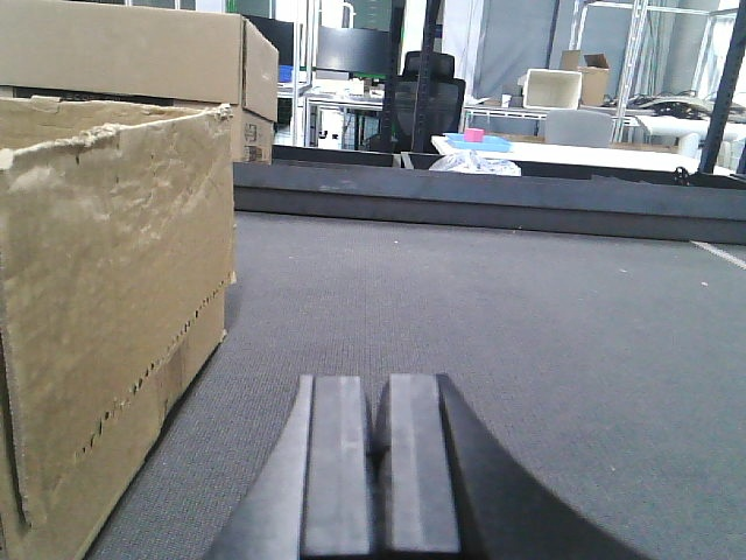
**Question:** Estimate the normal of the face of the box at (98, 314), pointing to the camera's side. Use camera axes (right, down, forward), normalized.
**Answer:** [1.00, 0.09, 0.03]

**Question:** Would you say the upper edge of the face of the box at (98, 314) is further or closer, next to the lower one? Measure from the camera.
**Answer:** Closer.

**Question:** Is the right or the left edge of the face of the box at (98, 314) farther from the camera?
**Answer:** Right.

